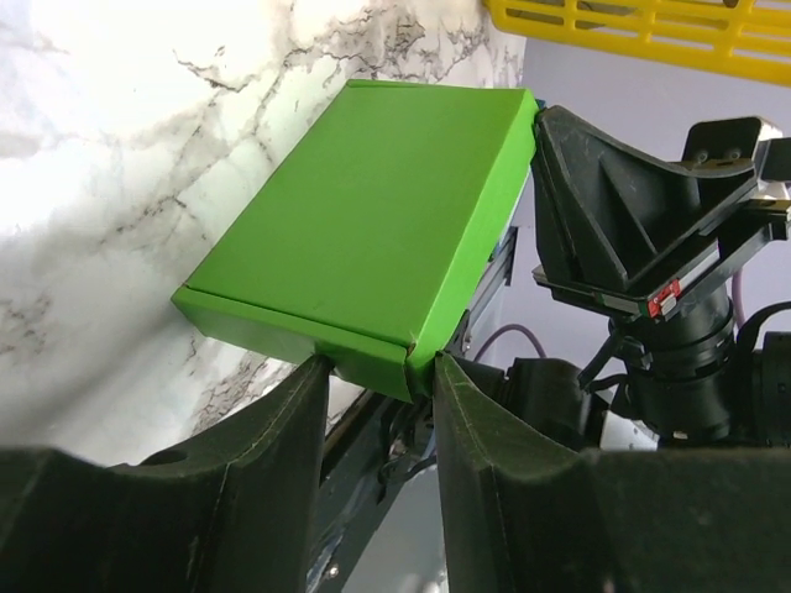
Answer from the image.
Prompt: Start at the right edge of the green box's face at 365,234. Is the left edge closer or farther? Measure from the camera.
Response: Farther

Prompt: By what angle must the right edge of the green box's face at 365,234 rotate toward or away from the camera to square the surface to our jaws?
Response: Turn it 12° away from the camera

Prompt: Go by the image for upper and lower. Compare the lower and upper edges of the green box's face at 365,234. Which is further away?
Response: Upper

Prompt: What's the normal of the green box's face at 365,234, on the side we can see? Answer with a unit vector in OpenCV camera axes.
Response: [-0.21, -0.58, -0.78]

